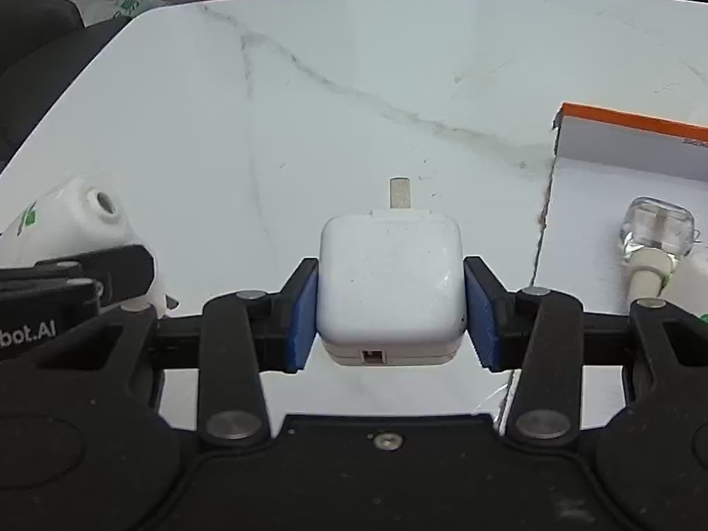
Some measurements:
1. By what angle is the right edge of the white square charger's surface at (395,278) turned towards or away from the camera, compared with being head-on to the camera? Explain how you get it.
Normal (right, down, forward): [-0.07, -0.50, -0.86]
Result: 0 deg
